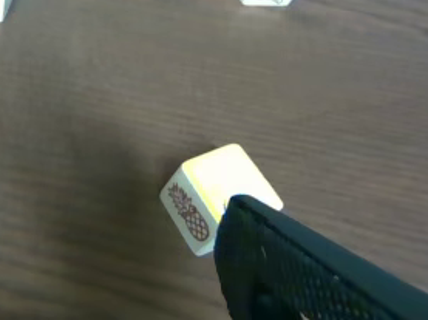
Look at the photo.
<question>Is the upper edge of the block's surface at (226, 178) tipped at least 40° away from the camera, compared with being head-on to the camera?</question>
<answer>no</answer>
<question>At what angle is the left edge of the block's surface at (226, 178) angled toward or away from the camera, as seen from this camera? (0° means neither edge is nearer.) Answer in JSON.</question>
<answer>{"direction": "toward", "degrees": 25}</answer>
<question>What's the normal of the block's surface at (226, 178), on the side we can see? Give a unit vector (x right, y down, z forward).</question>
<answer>(0.37, -0.45, -0.81)</answer>
